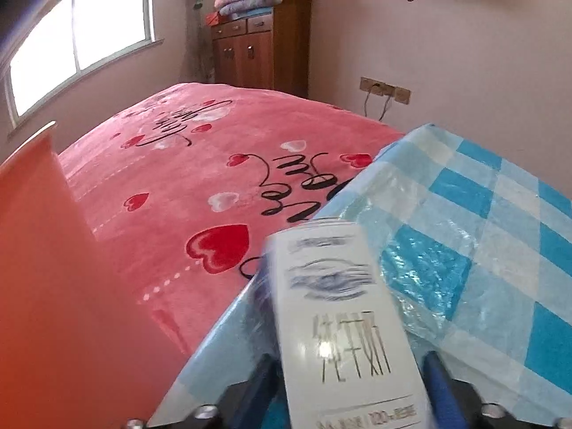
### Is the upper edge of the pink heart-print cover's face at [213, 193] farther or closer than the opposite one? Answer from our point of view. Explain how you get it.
Normal (right, down, forward): x=-0.12, y=-0.73, z=-0.67
Result: farther

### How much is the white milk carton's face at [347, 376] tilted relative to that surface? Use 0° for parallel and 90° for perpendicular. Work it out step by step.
Normal (right, down, forward): x=-0.05, y=-0.75, z=-0.66
Other normal: x=-0.12, y=-0.73, z=-0.67
Result: 4 degrees

